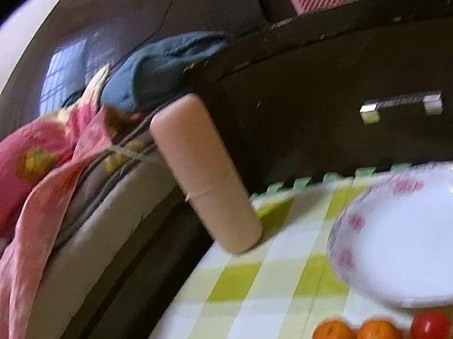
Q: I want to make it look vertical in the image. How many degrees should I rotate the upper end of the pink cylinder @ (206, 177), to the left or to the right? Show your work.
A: Ends: upper (169, 104); lower (247, 250)
Result: turn it to the right by 28 deg
